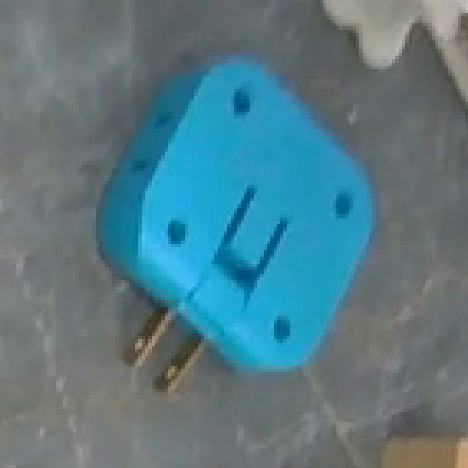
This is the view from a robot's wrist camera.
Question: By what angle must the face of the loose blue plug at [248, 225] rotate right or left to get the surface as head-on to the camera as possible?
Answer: Turn it 44 degrees left

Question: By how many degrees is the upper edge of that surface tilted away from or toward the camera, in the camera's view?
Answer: 8 degrees away from the camera

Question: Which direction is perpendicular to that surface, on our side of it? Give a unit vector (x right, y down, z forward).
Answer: [0.68, -0.09, -0.72]

